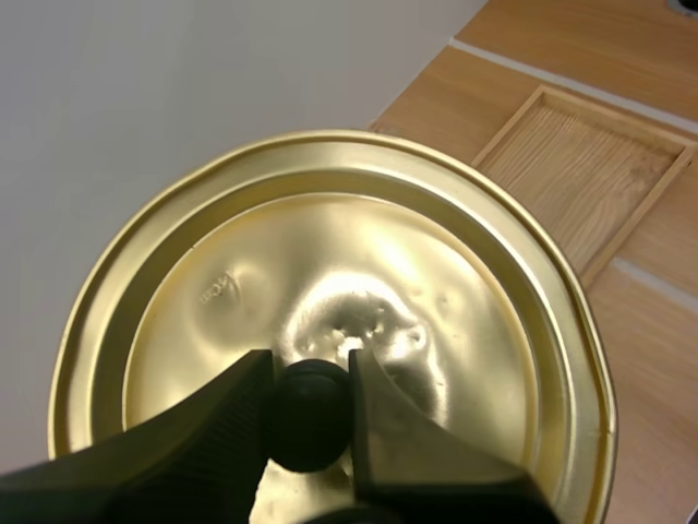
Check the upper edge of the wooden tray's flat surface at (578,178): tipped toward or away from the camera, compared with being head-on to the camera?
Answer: away from the camera
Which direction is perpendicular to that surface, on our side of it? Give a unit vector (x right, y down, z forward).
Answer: (-0.30, -0.40, -0.87)
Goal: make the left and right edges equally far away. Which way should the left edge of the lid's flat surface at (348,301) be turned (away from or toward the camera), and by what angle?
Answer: turn it toward the camera by 6°
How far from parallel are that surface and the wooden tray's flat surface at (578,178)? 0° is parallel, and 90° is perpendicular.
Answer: 22°
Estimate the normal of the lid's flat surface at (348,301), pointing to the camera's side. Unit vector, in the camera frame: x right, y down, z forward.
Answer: (-0.11, -0.10, -0.99)
